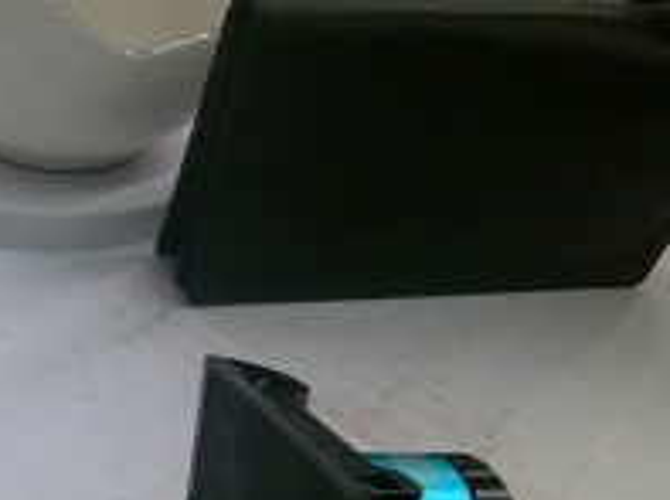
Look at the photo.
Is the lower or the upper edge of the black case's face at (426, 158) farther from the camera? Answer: The lower edge.
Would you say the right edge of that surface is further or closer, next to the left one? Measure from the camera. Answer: Further.
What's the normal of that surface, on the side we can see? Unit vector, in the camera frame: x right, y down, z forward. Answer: [0.49, 0.47, -0.73]
